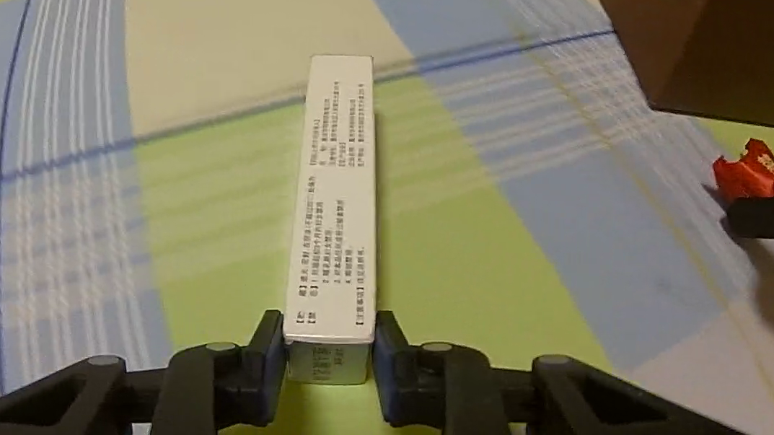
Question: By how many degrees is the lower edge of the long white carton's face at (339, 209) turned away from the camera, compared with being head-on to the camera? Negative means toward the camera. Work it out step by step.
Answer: Normal (right, down, forward): [0.11, -0.57, -0.81]
Result: -36

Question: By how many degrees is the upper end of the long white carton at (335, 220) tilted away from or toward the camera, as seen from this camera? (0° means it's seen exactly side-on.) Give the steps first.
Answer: Ends: upper (341, 54); lower (329, 384)
Axis, lower to upper (right, down, forward): [-0.03, -0.82, 0.57]
Result: away by 39 degrees

